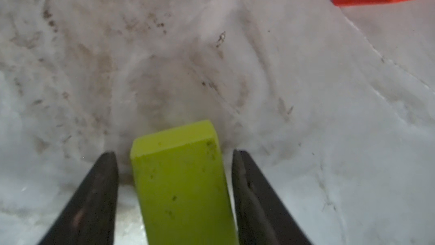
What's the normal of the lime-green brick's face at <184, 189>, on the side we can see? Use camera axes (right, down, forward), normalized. (0.18, 0.23, -0.96)
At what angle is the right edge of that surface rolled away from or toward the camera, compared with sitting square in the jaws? Away by 2 deg.
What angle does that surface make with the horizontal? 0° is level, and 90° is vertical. 6 deg.
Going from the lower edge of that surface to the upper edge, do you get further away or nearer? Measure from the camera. Nearer.
